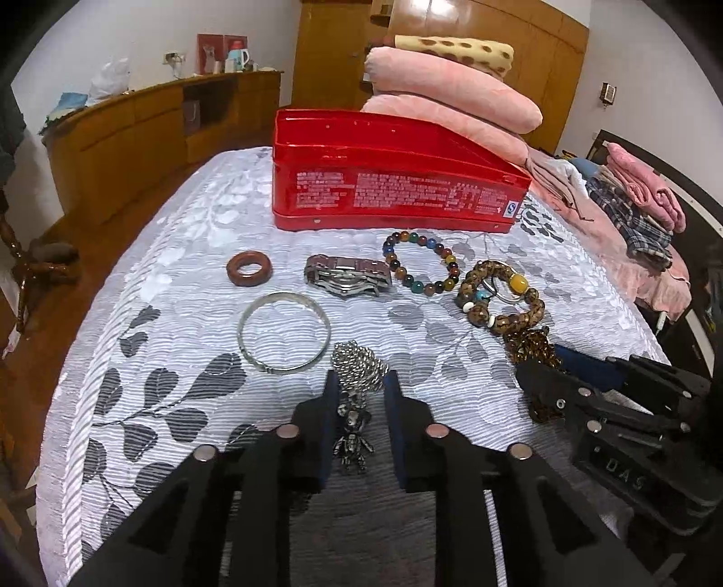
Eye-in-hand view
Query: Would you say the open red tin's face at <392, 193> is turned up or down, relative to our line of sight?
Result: down
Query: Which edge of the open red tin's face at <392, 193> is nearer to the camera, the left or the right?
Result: left
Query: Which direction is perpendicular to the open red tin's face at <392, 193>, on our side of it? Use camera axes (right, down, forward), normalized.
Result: (0.25, 0.69, -0.67)
